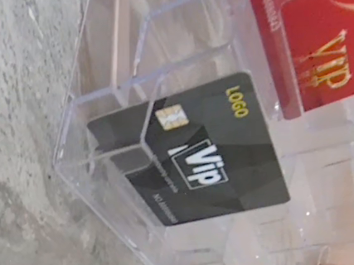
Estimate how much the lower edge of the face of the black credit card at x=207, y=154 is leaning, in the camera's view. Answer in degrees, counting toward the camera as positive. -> -58
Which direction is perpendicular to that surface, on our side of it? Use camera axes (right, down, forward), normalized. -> x=0.04, y=0.83, z=-0.56
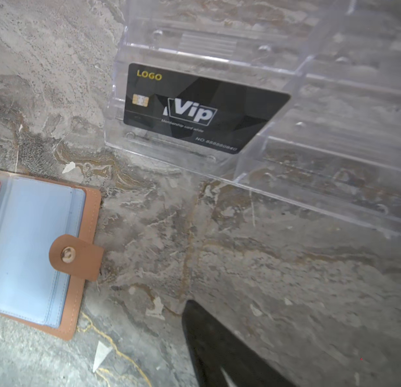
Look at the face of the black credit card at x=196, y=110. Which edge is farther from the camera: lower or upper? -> the lower edge
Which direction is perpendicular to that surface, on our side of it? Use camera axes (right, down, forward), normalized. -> x=-0.20, y=0.84, z=-0.50
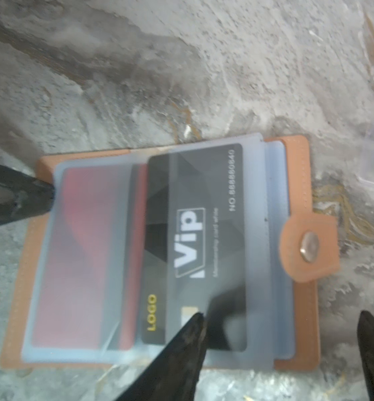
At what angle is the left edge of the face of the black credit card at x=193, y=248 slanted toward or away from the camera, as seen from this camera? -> 31 degrees away from the camera
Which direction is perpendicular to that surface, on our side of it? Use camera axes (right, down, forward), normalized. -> x=-0.54, y=-0.15, z=-0.83
